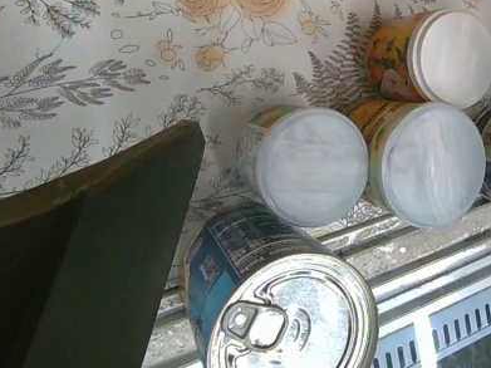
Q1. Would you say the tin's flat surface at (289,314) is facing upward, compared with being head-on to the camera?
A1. no

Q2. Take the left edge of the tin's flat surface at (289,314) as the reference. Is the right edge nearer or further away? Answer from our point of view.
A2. further away

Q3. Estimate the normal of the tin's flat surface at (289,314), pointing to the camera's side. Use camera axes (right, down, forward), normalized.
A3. (0.24, 0.18, -0.95)

